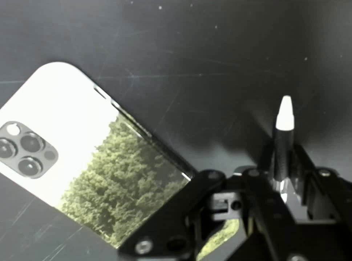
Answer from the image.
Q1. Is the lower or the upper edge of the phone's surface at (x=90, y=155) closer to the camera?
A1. the upper edge

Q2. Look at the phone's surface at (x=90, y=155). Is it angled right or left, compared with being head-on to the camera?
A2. left

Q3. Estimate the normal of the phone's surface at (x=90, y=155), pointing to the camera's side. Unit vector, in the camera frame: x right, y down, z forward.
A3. x=-0.11, y=0.35, z=-0.93

